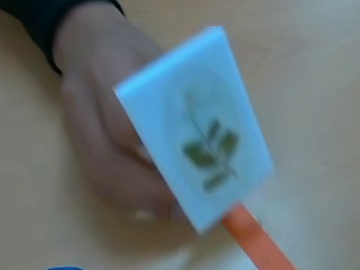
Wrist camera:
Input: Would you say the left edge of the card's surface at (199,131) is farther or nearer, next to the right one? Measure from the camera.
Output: Nearer.
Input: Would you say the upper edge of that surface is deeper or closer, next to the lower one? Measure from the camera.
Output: Closer.
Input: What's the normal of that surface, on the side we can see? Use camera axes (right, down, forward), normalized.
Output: (0.47, 0.23, -0.85)
